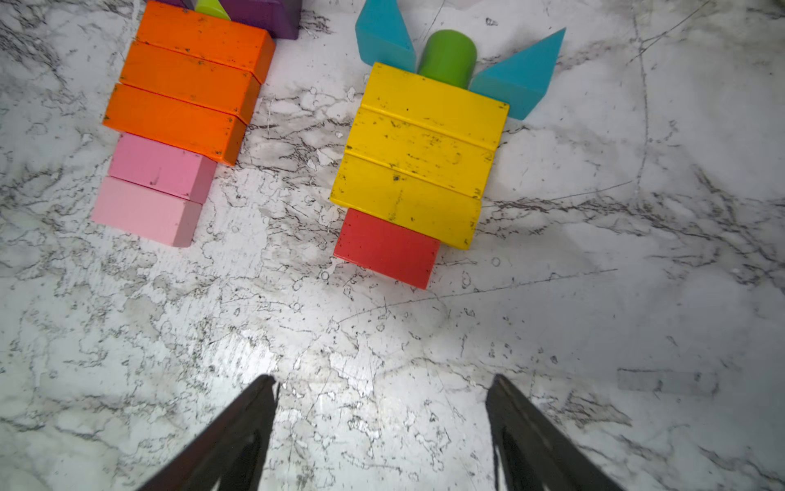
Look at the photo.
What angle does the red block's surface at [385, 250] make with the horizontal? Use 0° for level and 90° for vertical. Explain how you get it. Normal (right, down, forward): (-0.02, -0.07, -1.00)
Up: (-0.03, -0.09, -1.00)
Result: 1°.
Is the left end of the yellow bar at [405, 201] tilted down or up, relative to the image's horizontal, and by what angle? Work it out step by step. Ends: left [335, 176]; right [476, 226]
Result: Up by 20°.
